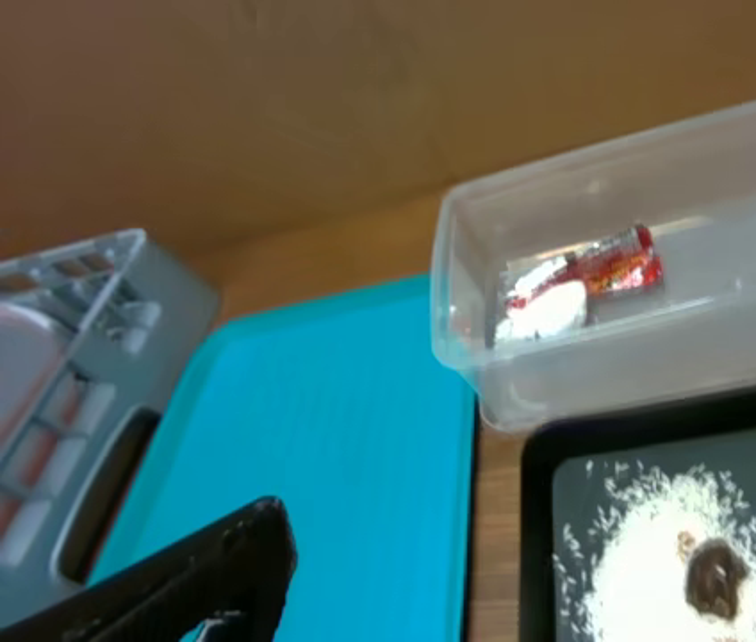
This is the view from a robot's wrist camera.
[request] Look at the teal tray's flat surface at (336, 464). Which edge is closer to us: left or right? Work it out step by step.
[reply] Normal (right, down, forward): x=-0.47, y=-0.62, z=-0.63
Result: right
